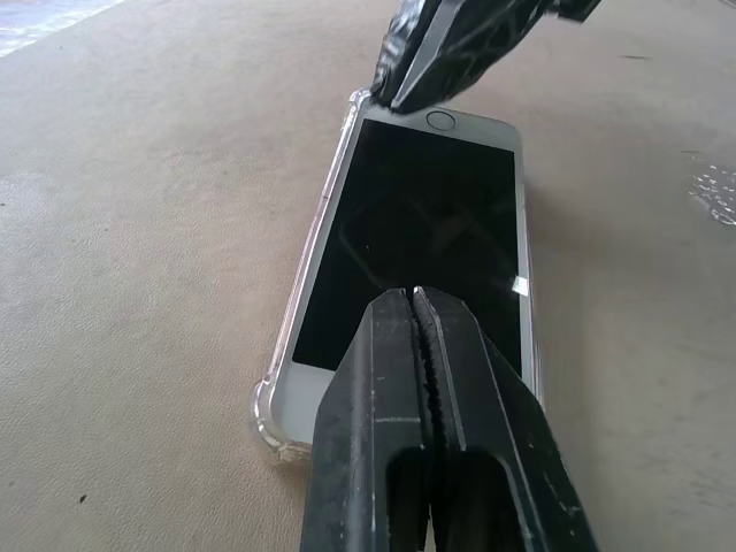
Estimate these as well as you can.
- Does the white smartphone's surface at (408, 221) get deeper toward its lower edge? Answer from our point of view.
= no
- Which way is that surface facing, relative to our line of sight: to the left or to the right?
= to the right
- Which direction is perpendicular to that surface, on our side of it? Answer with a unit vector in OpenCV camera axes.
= x=0.19, y=-0.55, z=-0.81
